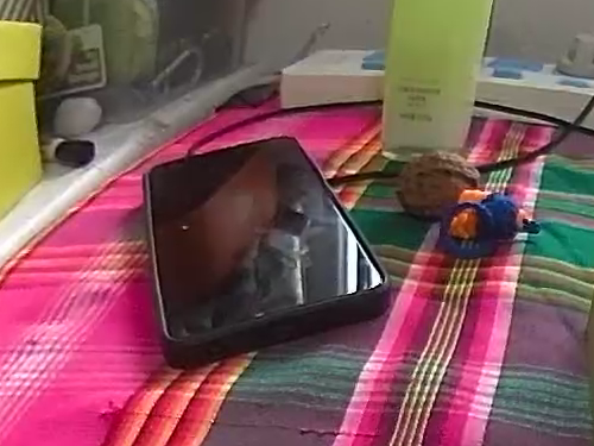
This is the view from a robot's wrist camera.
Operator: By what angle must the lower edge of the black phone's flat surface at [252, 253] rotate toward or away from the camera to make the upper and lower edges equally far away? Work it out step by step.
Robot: Normal (right, down, forward): (-0.07, -0.89, -0.45)
Result: Turn it away from the camera by 61 degrees.
